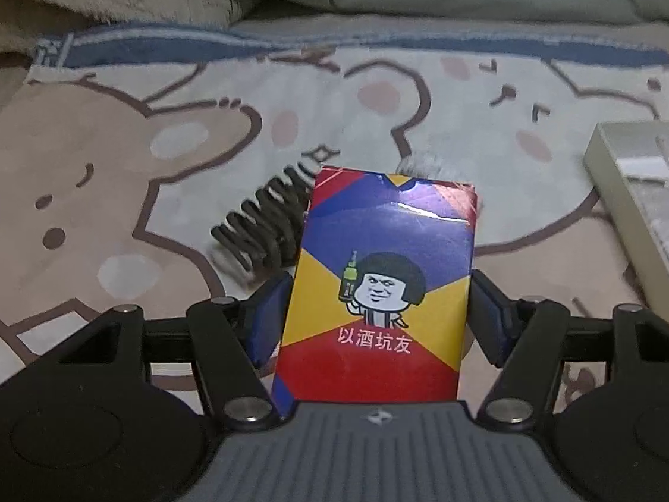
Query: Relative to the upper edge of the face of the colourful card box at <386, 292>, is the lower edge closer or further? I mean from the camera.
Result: Closer.
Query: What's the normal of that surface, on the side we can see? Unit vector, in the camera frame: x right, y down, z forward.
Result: [-0.07, -0.28, -0.96]
